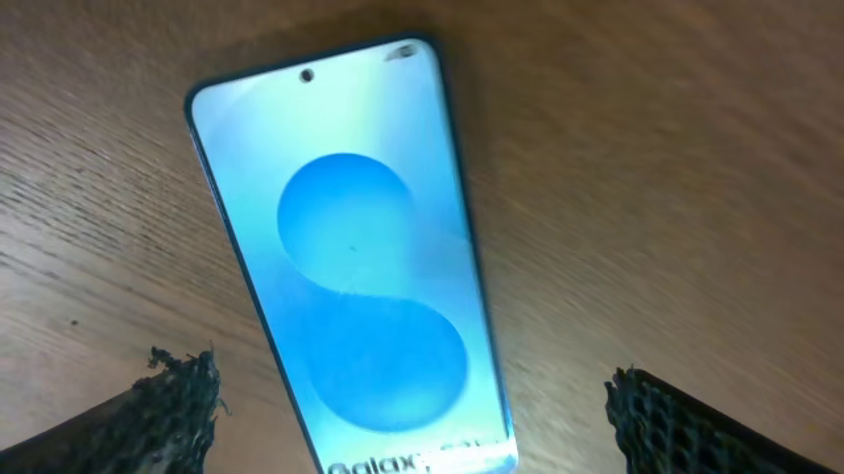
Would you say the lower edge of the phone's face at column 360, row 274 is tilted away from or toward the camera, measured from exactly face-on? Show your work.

Normal (right, down, forward): (0.00, 0.28, -0.96)
Result: away from the camera

